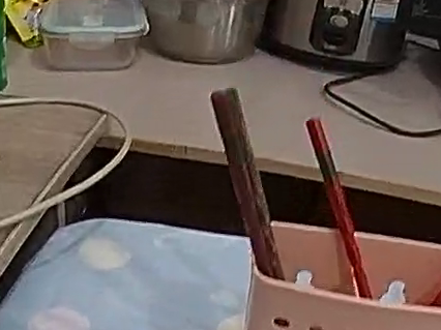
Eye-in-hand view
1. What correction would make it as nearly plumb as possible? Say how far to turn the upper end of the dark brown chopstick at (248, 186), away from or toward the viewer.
Turn it away from the viewer by 3°.
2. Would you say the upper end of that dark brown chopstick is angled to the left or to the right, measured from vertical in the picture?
Left.
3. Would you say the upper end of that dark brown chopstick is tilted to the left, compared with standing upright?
Yes.
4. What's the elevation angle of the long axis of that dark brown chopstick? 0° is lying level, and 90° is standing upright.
71°.
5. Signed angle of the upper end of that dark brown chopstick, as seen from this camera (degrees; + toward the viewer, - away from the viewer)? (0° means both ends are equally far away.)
31
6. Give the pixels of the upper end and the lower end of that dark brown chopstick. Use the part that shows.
(223, 89) and (271, 282)
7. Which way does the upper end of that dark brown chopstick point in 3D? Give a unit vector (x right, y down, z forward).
x=-0.23, y=-0.85, z=-0.47
